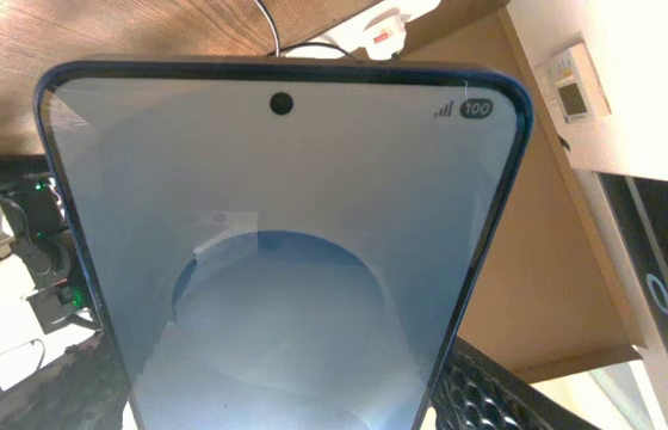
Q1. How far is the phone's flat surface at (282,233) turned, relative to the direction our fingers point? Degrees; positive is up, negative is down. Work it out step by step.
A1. Normal (right, down, forward): (0.09, 0.46, -0.89)
Fingers: (-0.10, -0.44, 0.89)
Result: -1

